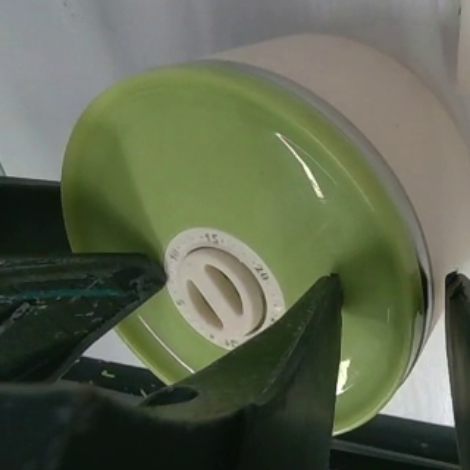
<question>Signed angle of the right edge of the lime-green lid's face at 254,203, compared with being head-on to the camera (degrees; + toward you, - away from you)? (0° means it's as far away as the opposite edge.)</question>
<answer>38</answer>
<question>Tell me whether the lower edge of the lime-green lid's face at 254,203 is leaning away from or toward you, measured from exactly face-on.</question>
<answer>away</answer>
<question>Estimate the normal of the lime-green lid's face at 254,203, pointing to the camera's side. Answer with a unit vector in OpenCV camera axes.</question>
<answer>(-0.59, 0.43, -0.69)</answer>
